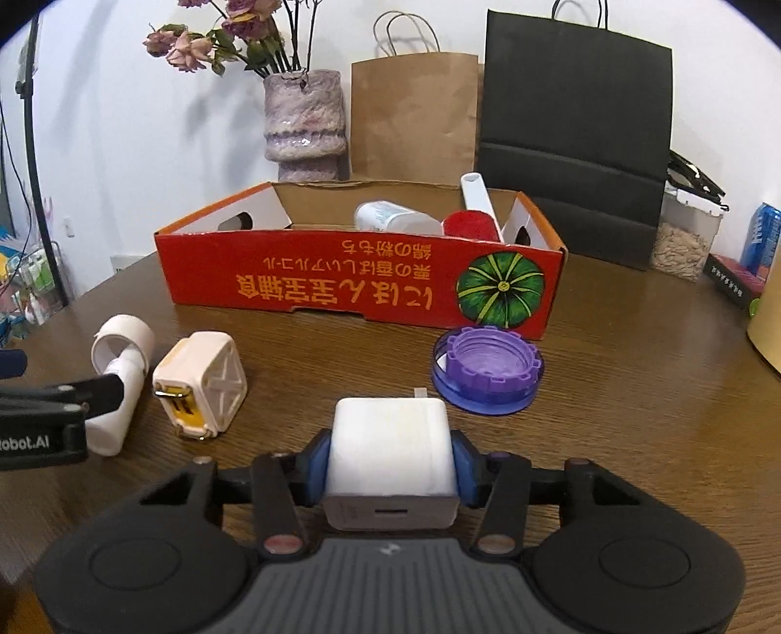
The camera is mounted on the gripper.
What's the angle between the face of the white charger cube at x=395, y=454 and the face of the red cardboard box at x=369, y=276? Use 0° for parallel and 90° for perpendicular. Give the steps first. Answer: Normal (right, down, forward): [0.00, -0.83, -0.56]
Other normal: [-0.19, 0.54, -0.82]
Result: 90 degrees
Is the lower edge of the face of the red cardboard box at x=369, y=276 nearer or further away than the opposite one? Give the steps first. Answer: Normal (right, down, forward): [-0.19, 0.54, -0.82]
Result: further away
